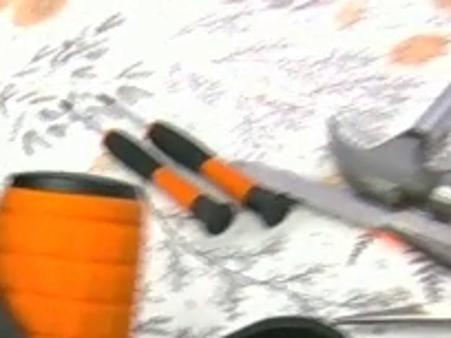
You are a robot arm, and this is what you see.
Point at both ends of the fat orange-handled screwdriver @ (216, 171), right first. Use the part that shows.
(286, 216) and (148, 126)

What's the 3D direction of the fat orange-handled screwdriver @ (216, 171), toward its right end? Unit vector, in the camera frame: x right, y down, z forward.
x=0.66, y=0.45, z=-0.60

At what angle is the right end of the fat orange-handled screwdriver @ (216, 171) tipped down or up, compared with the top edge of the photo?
33 degrees down

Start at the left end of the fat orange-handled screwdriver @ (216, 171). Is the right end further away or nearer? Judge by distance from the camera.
Nearer

